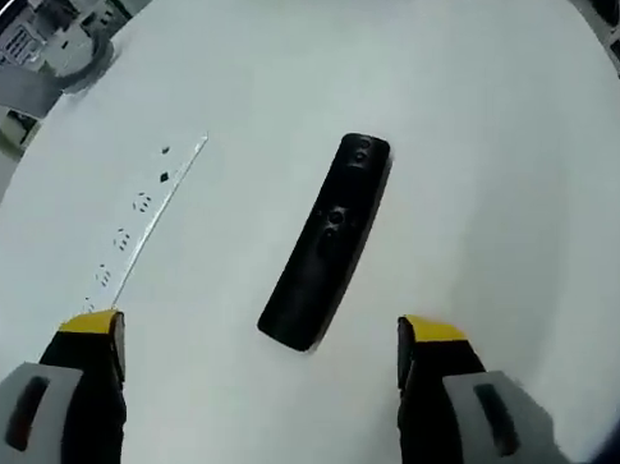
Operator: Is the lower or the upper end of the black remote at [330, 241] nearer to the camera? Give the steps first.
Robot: Ends: upper [371, 135]; lower [279, 343]
Axis, lower to upper (right, down, forward): (0.41, -0.90, 0.16)
Result: lower
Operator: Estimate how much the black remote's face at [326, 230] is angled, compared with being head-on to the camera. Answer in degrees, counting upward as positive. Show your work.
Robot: Normal (right, down, forward): (-0.21, -0.26, -0.94)
Result: 15
